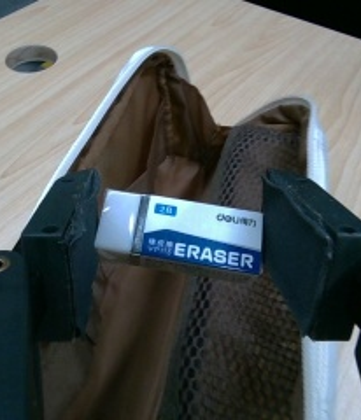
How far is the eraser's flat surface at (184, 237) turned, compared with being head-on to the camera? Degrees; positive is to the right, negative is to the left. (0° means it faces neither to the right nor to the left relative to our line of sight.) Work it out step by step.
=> Normal (right, down, forward): x=0.09, y=-0.41, z=-0.91
Result: 6
